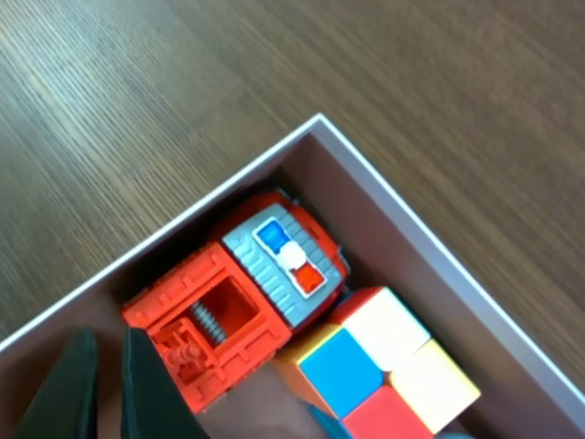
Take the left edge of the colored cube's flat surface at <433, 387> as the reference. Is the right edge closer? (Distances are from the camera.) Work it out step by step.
Normal (right, down, forward): [0.27, -0.14, -0.95]
Result: No
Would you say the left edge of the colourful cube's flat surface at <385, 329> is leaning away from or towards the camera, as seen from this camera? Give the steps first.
Normal (right, down, forward): [0.27, -0.18, -0.95]
Result: Towards
